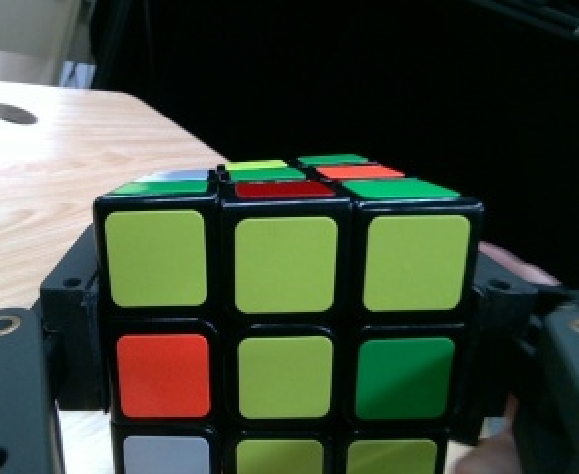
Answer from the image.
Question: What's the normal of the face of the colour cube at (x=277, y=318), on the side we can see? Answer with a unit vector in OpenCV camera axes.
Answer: [0.10, 0.25, -0.96]

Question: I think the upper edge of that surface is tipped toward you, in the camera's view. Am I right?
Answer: yes

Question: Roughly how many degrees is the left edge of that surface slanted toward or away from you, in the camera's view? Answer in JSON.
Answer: {"direction": "toward", "degrees": 4}

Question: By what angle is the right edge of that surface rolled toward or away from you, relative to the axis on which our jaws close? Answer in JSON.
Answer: {"direction": "toward", "degrees": 4}

